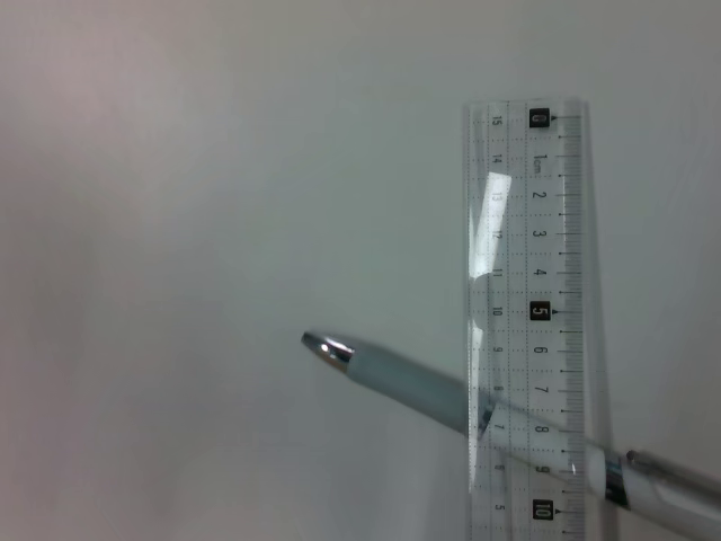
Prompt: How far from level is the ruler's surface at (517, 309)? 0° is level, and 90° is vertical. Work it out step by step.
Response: Normal (right, down, forward): (-0.28, 0.02, -0.96)
Up: (-0.23, 0.05, -0.97)
Result: 3°

